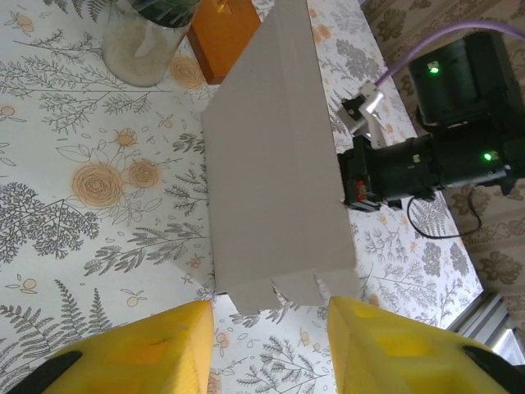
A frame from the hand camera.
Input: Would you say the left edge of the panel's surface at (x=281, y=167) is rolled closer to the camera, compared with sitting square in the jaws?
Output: No.
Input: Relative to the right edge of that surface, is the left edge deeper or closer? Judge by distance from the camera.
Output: Deeper.
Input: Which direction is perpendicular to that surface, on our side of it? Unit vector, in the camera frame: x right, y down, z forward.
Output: (-0.85, -0.01, -0.52)
